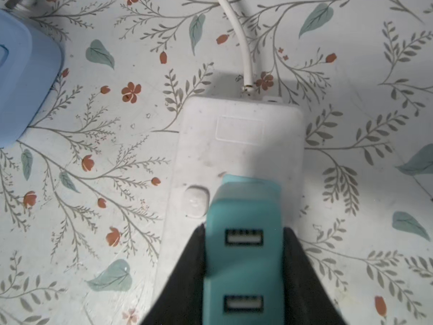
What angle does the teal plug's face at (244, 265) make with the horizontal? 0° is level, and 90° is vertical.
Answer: 9 degrees.
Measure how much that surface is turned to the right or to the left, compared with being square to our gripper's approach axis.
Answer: 0 degrees.
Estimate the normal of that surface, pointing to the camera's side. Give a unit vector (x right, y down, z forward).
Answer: (-0.11, 0.07, -0.99)
